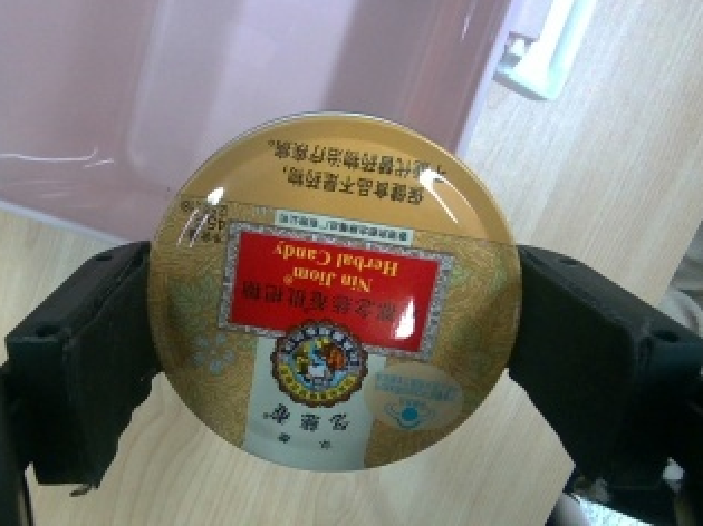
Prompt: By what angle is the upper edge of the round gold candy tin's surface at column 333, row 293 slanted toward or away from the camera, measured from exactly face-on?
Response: Toward by 16 degrees

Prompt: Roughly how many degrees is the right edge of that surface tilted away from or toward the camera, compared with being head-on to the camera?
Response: Away by 3 degrees

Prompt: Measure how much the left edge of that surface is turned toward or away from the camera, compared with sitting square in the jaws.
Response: Away by 3 degrees

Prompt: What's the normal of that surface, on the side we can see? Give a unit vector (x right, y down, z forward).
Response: x=0.09, y=0.22, z=-0.97

